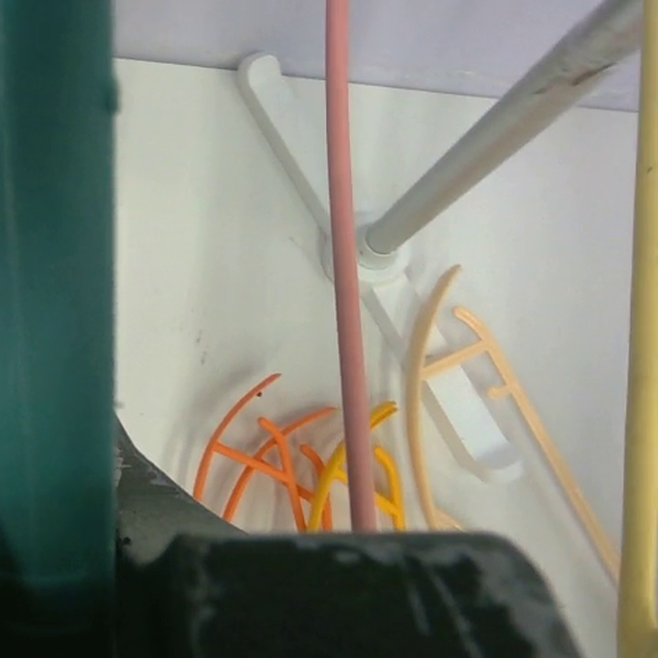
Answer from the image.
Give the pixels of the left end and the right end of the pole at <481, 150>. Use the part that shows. <361, 258> and <646, 4>
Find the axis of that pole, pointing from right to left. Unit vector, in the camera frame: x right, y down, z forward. x=-0.27, y=0.19, z=0.94
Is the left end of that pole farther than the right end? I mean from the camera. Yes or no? yes
